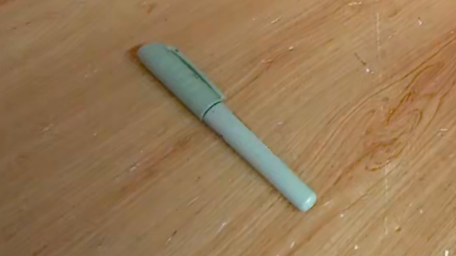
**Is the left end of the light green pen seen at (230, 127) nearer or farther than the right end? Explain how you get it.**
Ends: left (146, 43); right (311, 207)
Axis, right to left (right, down, forward): x=-0.63, y=-0.67, z=0.40
Result: Farther.

